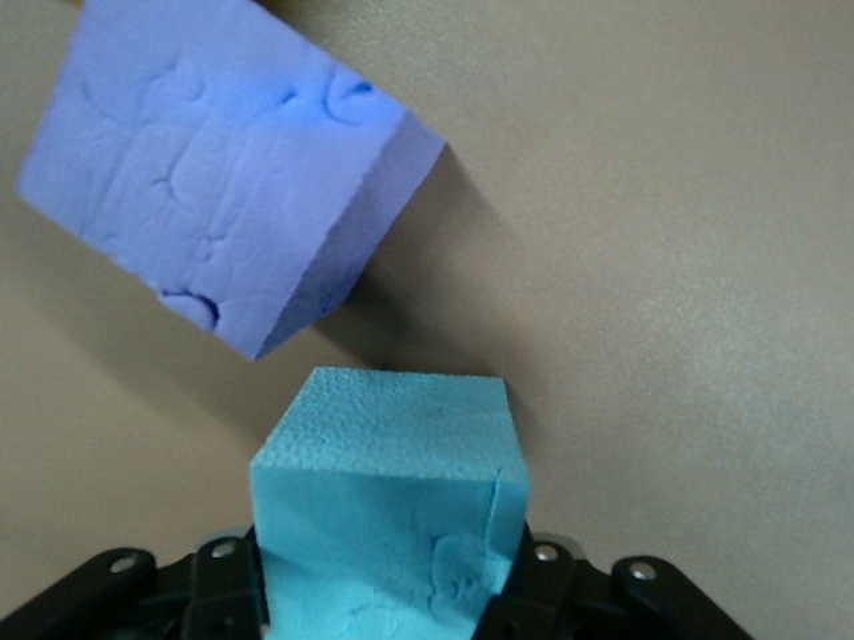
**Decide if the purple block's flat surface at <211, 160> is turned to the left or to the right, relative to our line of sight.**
To the left

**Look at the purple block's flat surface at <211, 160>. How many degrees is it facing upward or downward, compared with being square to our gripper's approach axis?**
Downward by 10°

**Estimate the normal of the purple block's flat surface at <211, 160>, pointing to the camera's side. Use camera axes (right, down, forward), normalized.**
(-0.14, 0.24, -0.96)

